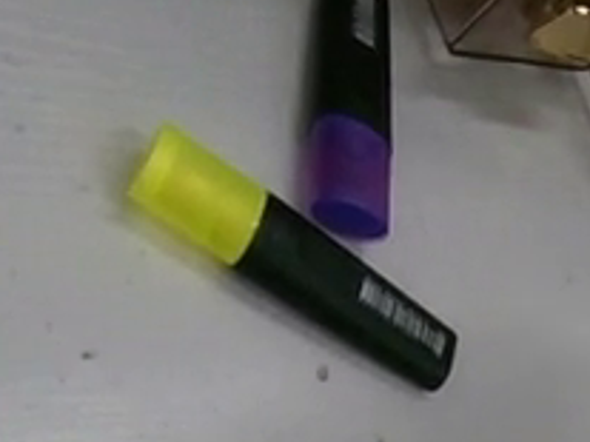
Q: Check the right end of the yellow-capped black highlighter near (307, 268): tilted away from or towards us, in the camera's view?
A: away from us
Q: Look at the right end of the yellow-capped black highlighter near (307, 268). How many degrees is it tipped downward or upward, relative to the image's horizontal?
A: downward by 33°
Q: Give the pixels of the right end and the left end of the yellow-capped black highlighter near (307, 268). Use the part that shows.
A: (454, 366) and (143, 160)
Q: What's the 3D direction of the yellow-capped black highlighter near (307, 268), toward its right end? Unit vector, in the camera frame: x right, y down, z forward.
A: (0.81, 0.52, 0.27)
